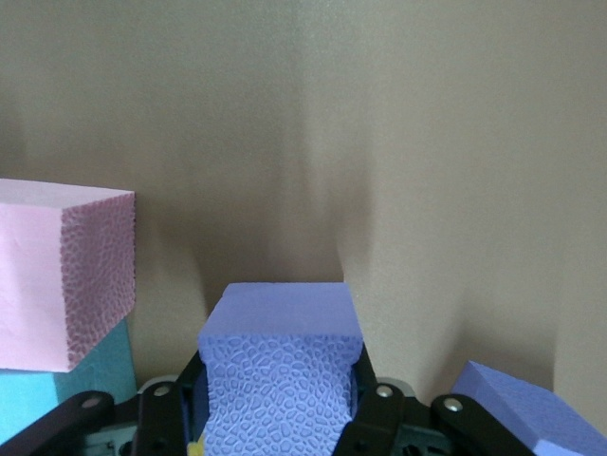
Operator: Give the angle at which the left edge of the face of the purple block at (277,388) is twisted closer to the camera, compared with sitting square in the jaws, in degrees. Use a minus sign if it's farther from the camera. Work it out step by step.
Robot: Normal (right, down, forward): [0.02, 0.14, -0.99]
Line between the fingertips: [1.00, -0.02, -0.01]
Result: 2
